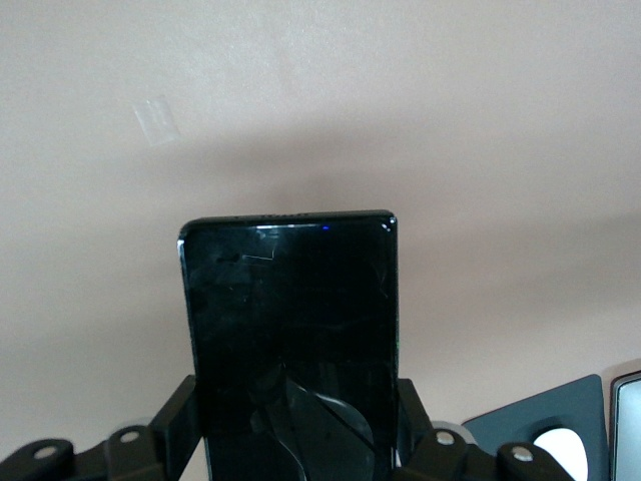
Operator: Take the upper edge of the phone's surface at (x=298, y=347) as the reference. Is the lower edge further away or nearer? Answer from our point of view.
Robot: Further away
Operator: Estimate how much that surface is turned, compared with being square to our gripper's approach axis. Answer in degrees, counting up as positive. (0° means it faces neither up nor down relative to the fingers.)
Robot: -6
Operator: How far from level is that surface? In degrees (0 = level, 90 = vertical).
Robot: 14 deg
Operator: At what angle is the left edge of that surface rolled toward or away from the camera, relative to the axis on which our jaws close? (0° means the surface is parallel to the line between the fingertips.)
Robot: 2 deg away
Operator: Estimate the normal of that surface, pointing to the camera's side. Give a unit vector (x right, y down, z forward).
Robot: [-0.05, 0.17, -0.98]
